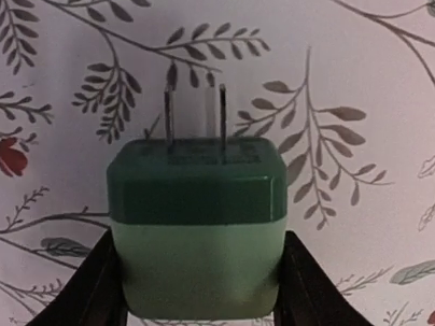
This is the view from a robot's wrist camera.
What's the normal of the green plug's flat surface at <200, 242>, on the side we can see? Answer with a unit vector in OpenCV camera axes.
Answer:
[0.06, 0.34, -0.94]
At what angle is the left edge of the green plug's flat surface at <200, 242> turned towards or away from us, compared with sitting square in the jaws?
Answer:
1° towards
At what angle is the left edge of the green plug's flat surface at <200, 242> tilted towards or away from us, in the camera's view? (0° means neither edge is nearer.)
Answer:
1° towards
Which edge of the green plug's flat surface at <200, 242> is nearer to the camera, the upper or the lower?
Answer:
Upper
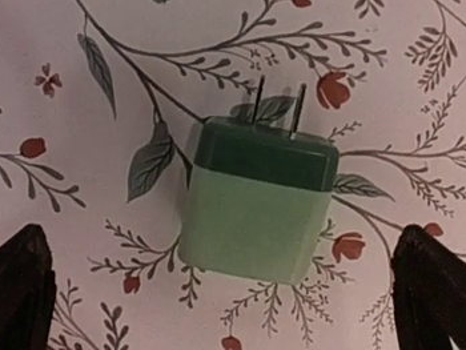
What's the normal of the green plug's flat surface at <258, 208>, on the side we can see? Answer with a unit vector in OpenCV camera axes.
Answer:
[-0.02, 0.25, -0.97]
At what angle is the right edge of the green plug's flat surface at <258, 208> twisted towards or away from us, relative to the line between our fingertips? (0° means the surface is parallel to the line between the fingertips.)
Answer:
2° towards
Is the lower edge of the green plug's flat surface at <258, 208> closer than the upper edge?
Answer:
No
